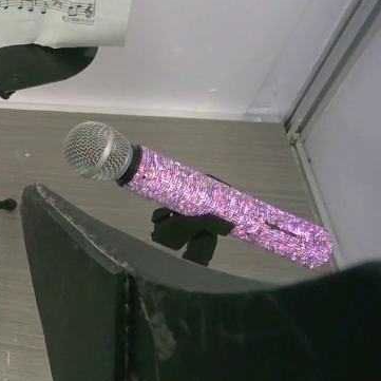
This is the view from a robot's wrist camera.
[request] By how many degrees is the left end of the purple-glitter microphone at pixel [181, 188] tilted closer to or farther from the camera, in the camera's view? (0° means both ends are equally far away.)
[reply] 32 degrees closer
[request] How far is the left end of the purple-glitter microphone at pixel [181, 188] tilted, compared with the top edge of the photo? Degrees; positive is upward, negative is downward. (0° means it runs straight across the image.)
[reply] 23
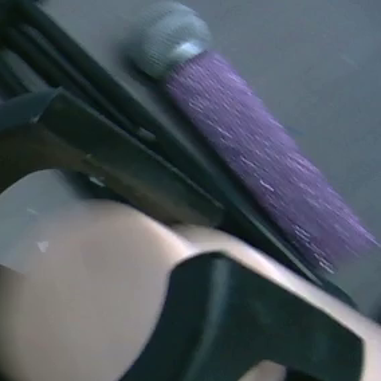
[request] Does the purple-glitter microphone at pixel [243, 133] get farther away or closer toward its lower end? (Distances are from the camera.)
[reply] closer
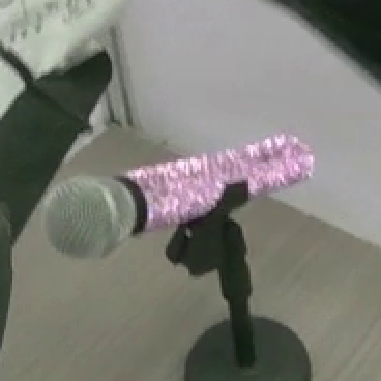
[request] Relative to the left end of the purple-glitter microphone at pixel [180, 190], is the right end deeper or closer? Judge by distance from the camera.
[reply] deeper
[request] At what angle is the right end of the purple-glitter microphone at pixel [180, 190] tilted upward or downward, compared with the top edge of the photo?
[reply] 17 degrees up
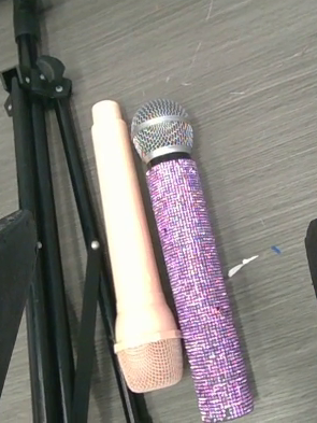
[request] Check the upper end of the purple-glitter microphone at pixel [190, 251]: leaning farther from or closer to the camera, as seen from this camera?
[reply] farther
